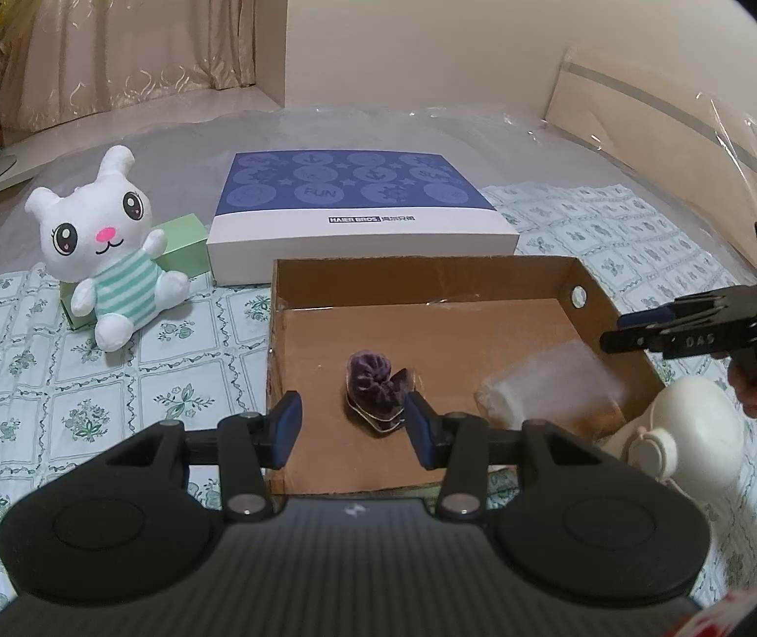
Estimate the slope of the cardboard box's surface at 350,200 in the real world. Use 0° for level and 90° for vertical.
0 degrees.
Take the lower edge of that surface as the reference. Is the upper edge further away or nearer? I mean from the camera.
Further away.
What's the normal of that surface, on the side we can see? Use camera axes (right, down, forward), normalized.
(0.12, -0.70, -0.70)
